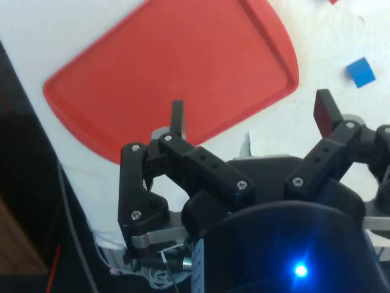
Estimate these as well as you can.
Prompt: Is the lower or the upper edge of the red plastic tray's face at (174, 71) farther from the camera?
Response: Lower

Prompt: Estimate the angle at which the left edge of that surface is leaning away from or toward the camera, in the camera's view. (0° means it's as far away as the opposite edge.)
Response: Away by 2°

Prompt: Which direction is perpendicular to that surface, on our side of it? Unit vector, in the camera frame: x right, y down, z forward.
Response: x=0.01, y=0.69, z=-0.72

